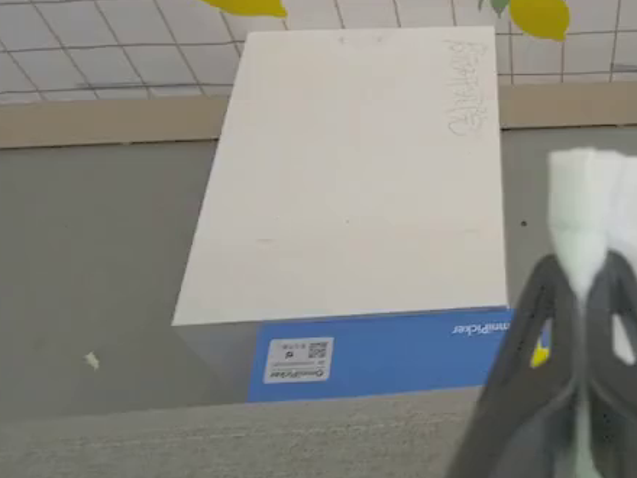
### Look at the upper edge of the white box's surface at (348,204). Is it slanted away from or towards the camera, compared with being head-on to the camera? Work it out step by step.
Normal (right, down, forward): [-0.24, -0.56, -0.79]
Result: Away

